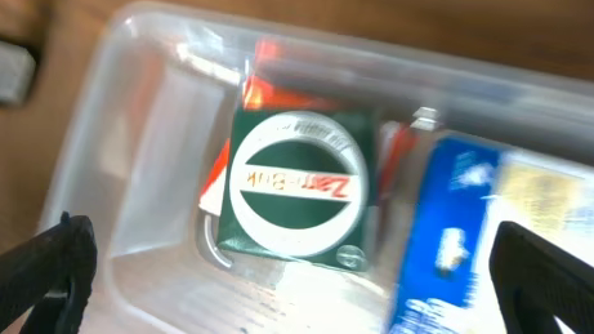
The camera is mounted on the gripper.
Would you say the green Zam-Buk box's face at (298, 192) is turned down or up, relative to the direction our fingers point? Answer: up
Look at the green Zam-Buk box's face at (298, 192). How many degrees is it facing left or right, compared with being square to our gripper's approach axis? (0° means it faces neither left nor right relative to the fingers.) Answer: 19 deg left
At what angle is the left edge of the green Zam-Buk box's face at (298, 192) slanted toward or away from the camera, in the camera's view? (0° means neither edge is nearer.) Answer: 15 deg away
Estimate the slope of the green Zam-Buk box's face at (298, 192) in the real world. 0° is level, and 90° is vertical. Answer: 2 deg
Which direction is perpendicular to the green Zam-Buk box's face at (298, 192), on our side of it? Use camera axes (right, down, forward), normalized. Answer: (-0.26, -0.05, -0.96)
